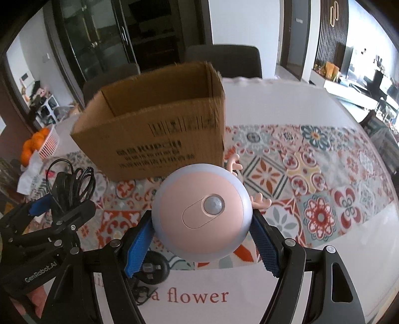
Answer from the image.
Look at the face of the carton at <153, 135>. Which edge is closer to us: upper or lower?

The upper edge.

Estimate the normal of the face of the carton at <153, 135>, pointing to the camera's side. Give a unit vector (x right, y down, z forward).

x=0.05, y=0.82, z=-0.58

